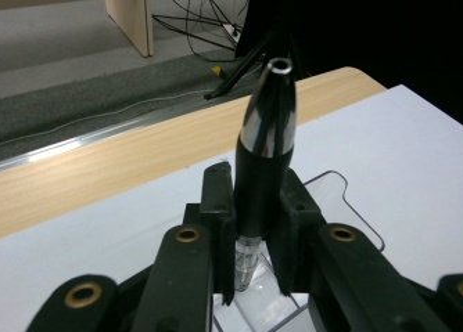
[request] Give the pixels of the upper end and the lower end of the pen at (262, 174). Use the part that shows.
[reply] (281, 58) and (241, 291)
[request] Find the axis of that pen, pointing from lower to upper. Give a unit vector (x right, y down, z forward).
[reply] (0.06, -0.75, -0.66)
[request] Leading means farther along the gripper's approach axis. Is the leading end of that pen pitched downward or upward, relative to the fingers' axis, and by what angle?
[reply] 67° down.
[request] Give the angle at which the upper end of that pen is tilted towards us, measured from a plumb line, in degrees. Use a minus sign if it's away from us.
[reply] -6
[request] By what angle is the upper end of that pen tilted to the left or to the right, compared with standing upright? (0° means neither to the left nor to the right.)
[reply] 8° left.
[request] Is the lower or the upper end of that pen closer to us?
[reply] Upper.
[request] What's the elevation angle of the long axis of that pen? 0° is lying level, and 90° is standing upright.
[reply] 80°.
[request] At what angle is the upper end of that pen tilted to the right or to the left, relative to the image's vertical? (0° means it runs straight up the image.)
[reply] 10° right.
